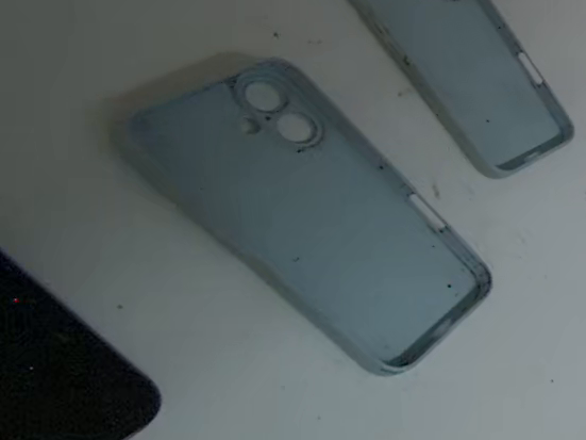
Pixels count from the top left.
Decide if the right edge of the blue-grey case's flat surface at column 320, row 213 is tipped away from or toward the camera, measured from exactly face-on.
Away.
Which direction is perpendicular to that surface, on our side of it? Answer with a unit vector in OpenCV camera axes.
[0.42, -0.35, -0.84]
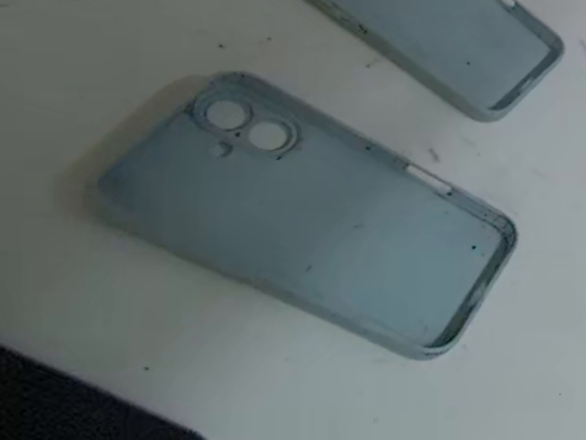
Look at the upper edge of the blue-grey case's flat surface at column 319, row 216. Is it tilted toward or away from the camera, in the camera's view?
Away.
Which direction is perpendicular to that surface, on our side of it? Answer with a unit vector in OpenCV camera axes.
[0.24, -0.45, -0.86]
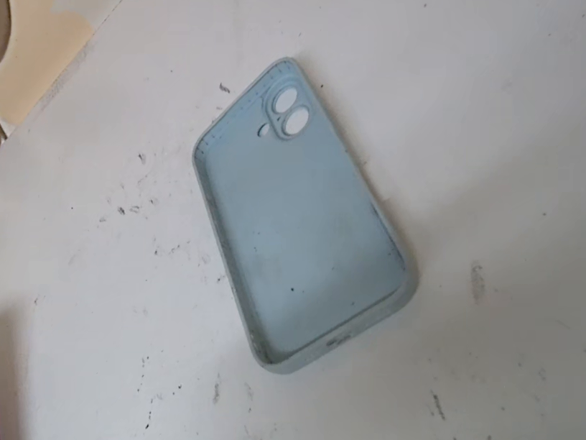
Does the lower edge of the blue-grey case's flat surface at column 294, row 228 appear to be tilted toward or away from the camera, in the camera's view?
Toward.
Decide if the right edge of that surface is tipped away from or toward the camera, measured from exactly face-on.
Toward.
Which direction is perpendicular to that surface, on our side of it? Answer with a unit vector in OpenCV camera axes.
[-0.48, -0.47, -0.74]
